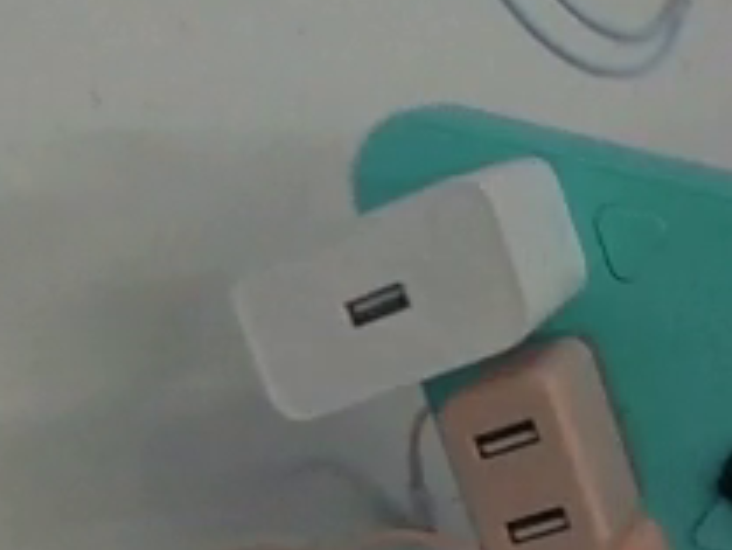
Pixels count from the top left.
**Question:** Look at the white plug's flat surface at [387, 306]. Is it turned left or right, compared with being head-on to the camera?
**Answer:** left

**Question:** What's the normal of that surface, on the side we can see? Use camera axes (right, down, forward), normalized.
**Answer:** [-0.20, 0.09, -0.98]

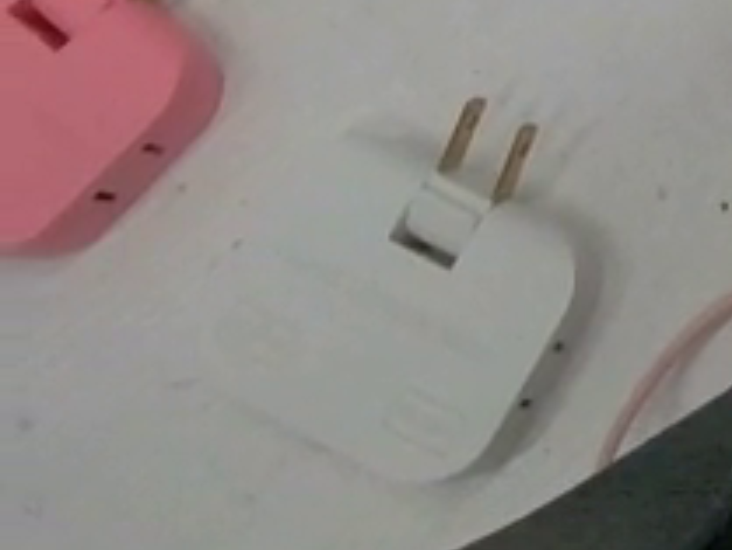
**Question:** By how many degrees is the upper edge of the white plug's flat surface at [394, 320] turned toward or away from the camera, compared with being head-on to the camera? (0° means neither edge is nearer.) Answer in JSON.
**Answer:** {"direction": "away", "degrees": 6}

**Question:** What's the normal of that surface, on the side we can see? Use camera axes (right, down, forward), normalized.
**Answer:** [-0.41, -0.12, -0.90]

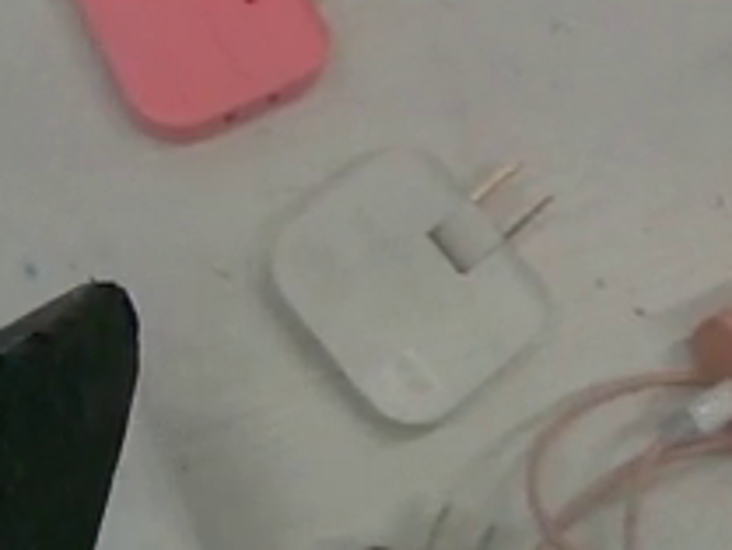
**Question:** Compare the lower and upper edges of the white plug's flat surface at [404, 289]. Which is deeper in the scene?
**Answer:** upper

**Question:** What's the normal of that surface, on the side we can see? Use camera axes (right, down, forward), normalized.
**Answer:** [0.09, -0.23, -0.97]

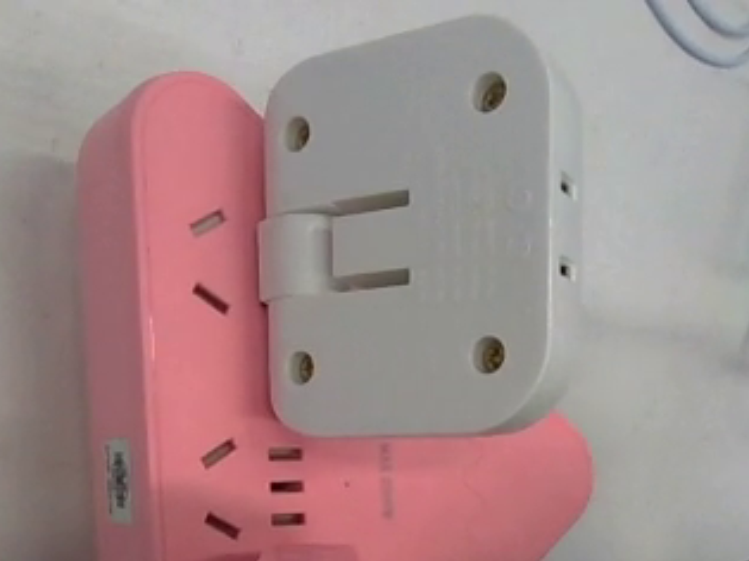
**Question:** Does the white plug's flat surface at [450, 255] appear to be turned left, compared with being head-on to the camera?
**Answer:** yes

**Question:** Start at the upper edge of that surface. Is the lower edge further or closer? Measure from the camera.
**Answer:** closer

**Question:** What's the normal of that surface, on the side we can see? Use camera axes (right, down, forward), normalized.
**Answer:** [-0.53, -0.13, -0.84]

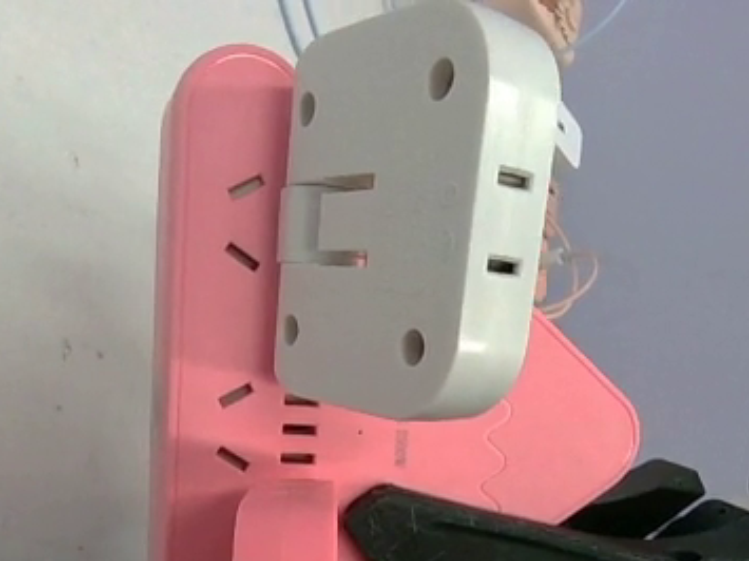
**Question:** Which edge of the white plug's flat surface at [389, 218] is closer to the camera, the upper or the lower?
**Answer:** lower

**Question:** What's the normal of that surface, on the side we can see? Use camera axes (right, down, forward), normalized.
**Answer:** [-0.77, -0.12, -0.63]

